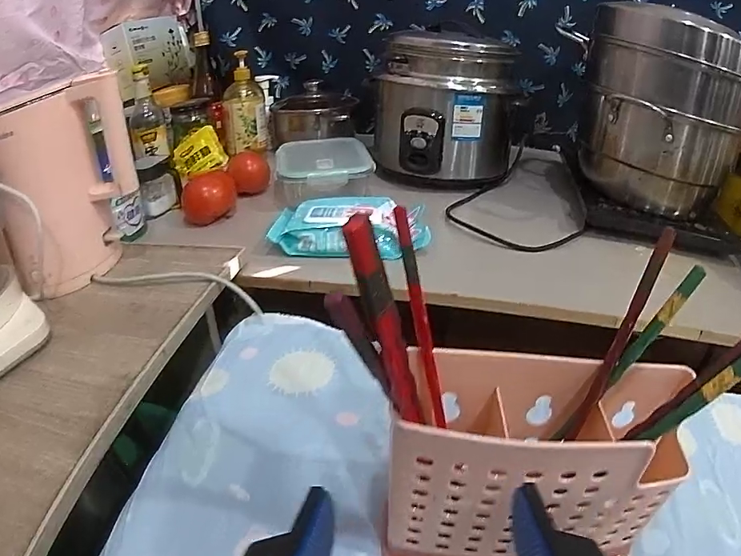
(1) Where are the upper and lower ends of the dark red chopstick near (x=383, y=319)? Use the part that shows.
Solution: (x=353, y=214) and (x=413, y=425)
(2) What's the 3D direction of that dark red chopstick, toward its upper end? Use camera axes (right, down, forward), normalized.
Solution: x=-0.24, y=-0.82, z=-0.52
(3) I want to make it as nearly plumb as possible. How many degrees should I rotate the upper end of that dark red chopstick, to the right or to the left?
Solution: turn it to the right by 15 degrees
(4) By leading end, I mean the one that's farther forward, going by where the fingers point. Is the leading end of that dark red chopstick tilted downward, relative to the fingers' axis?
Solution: yes
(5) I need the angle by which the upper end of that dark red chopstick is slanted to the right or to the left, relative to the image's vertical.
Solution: to the left by 16 degrees
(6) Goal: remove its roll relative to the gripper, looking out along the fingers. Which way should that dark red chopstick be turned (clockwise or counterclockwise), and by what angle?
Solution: turn it clockwise by 12 degrees
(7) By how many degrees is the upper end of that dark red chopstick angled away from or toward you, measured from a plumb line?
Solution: toward me by 1 degree
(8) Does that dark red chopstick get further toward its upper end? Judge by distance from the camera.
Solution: no
